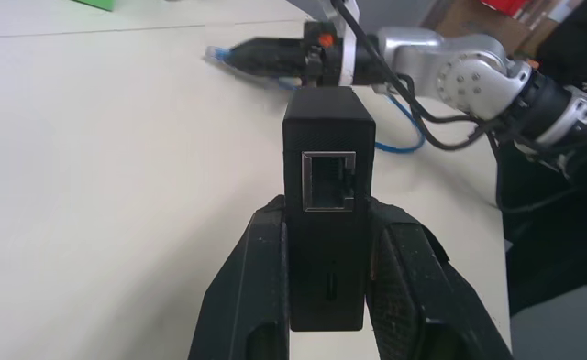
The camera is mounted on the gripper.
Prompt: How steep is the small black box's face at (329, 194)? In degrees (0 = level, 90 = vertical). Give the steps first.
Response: Normal (right, down, forward): [-0.03, 0.16, -0.99]
Up: [0.43, -0.69, -0.58]
Result: 63°

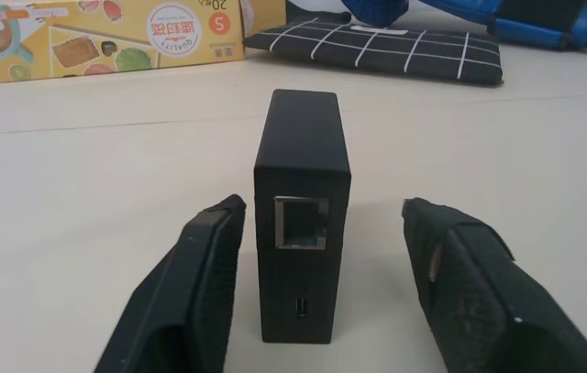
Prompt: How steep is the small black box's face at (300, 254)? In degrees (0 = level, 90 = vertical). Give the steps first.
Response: Normal (right, down, forward): [-0.03, 0.48, -0.87]
Up: [-0.02, -0.83, -0.56]
Result: 85°

